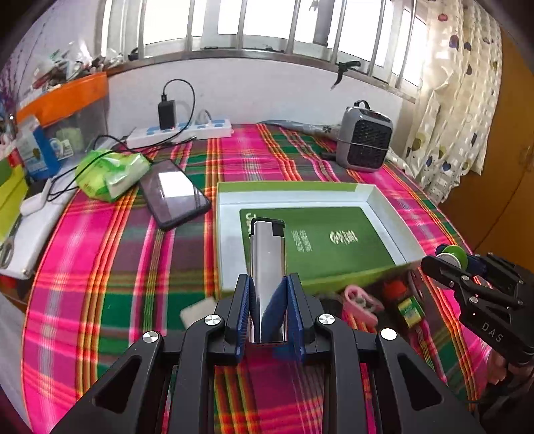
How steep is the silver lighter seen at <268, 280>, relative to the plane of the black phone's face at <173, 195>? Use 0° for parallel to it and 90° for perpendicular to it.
17°
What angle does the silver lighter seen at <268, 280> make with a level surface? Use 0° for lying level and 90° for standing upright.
19°
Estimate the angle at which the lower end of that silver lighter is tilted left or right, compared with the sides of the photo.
0°
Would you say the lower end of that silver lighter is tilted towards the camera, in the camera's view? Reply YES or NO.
YES
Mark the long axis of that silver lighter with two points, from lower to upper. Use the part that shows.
<267, 343> and <268, 217>
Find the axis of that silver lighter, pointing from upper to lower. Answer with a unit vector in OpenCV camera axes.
x=-0.01, y=0.88, z=-0.47
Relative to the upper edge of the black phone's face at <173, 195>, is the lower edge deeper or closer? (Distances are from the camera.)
Closer
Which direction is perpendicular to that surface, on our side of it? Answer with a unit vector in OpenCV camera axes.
x=0.12, y=-0.71, z=-0.69
